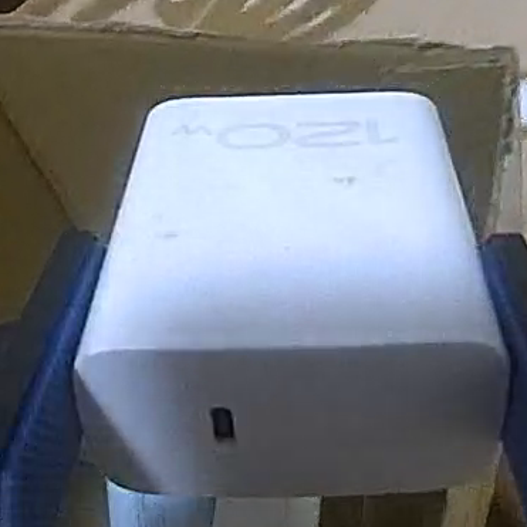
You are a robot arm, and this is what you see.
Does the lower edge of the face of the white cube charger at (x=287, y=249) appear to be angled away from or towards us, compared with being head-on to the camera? Towards
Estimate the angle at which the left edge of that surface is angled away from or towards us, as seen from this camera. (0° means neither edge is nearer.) Away by 2°
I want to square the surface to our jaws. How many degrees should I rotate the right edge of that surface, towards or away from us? Turn it away from us by 2°
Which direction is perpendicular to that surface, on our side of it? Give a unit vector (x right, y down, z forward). (-0.04, -0.75, -0.66)
